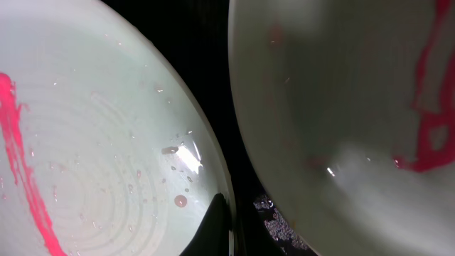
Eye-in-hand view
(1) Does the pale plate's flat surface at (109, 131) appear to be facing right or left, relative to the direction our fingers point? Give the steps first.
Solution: Normal (right, down, forward): x=-0.15, y=0.26, z=-0.95
Fingers: x=0.00, y=-0.42, z=0.91
Result: left
